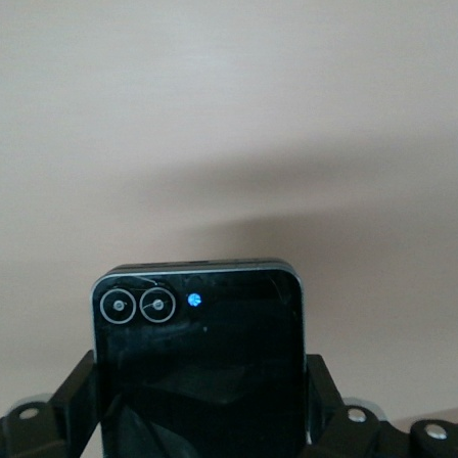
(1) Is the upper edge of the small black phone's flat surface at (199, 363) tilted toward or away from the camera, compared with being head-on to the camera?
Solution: Toward the camera.
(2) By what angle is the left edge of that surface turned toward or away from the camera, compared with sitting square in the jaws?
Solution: 0 degrees.
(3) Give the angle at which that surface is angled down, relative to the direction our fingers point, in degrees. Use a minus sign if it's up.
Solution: -2
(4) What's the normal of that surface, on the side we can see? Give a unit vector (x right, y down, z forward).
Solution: [-0.01, 0.08, -1.00]
